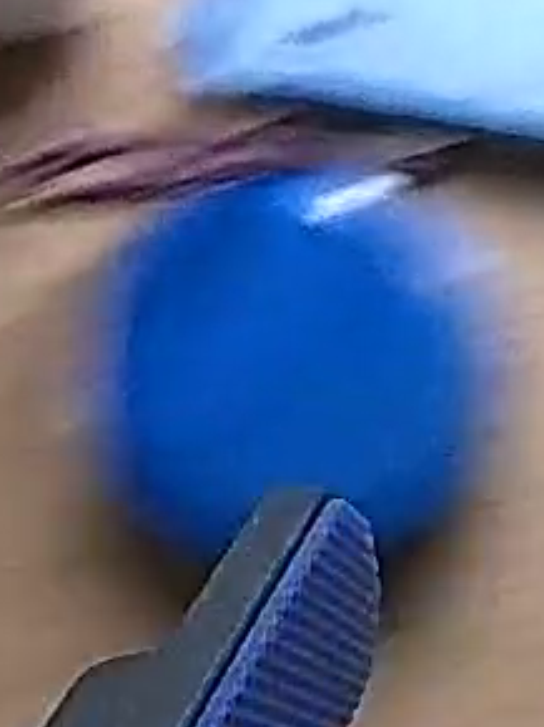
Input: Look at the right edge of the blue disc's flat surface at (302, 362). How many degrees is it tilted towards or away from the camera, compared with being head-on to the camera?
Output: Towards by 7 degrees
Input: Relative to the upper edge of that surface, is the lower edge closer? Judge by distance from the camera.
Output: Yes
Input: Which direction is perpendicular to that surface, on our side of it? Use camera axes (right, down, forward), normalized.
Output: x=-0.13, y=-0.32, z=-0.94
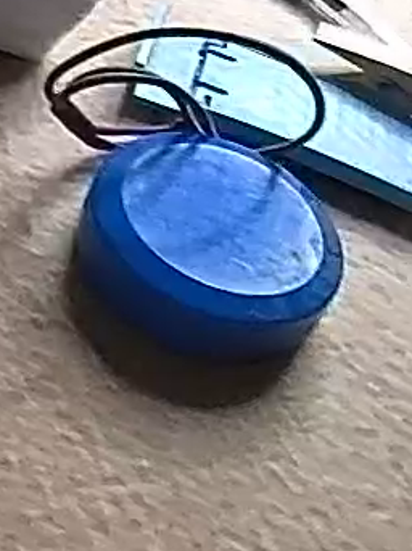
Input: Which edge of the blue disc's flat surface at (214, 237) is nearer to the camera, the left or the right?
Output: Left
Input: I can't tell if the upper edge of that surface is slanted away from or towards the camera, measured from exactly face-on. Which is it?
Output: Away
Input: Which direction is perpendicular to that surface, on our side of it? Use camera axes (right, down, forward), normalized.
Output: x=0.35, y=-0.64, z=-0.68
